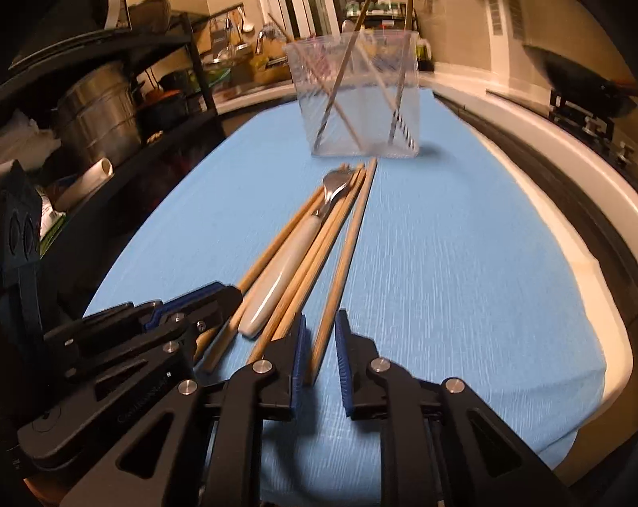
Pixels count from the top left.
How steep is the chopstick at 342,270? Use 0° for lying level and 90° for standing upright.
0°
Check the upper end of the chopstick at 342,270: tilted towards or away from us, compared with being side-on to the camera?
away
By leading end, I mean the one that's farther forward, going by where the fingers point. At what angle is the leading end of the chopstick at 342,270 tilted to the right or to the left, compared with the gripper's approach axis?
20° right
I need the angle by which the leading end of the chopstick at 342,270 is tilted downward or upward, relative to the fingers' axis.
35° up
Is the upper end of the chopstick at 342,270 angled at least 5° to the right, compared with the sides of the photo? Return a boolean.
true
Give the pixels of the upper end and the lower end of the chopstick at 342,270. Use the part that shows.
373,157 and 307,382
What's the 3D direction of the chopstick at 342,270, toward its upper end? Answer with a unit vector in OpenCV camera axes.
x=0.28, y=-0.71, z=0.64
